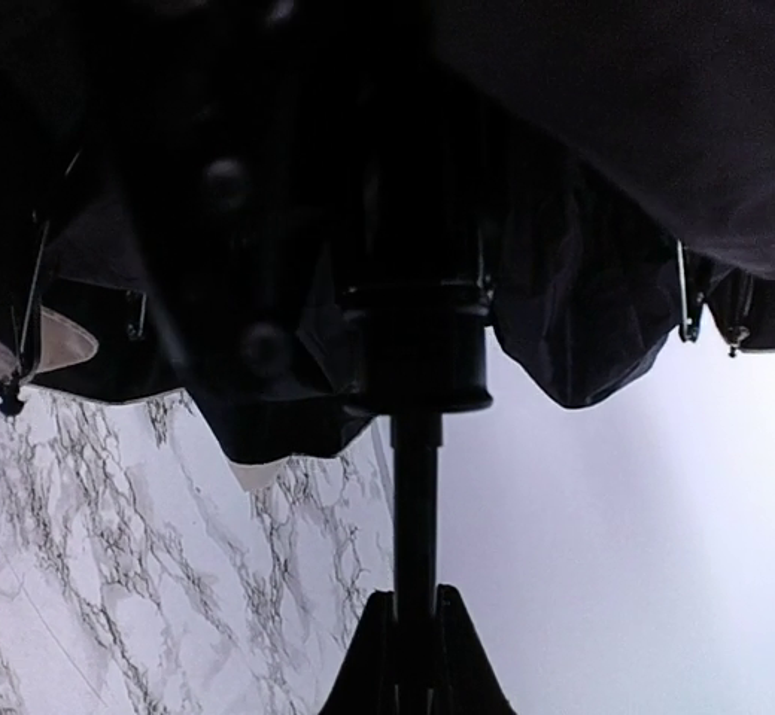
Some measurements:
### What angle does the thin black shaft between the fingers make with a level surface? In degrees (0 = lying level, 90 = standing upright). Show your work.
Ends: upper (418,413); lower (412,714)
Axis, lower to upper (right, down, forward): [0.02, -0.98, 0.19]
Up: [0.75, -0.42, -0.52]
Result: 19°

